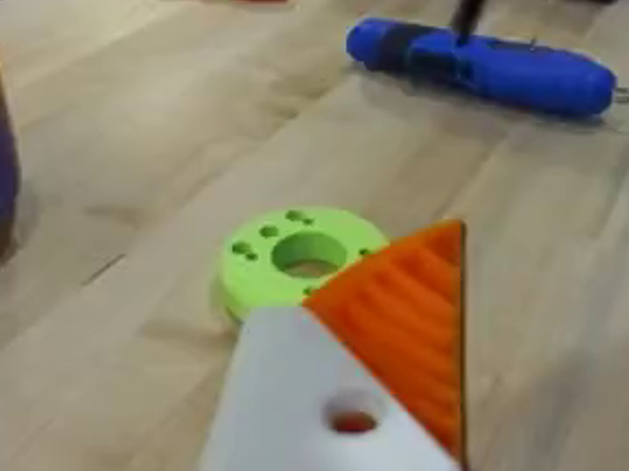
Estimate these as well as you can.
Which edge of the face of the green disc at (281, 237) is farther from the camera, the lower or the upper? Upper.
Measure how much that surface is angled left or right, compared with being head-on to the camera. Left by 5°.
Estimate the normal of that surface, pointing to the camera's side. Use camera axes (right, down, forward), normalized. x=-0.03, y=-0.79, z=-0.61
